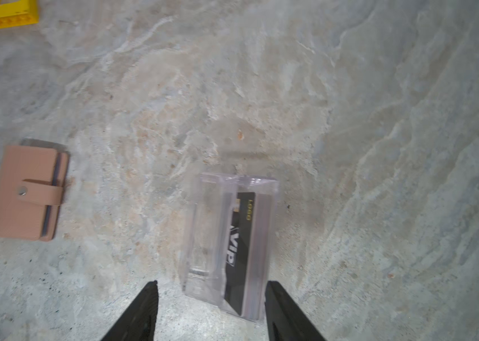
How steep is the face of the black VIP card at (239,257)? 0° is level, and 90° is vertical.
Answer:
54 deg
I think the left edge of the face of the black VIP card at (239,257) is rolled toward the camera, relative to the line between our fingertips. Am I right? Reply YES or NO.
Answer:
NO
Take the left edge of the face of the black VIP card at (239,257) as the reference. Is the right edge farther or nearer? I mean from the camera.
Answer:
nearer
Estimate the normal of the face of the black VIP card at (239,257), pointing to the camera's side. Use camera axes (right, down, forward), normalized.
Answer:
(-0.79, -0.23, -0.58)
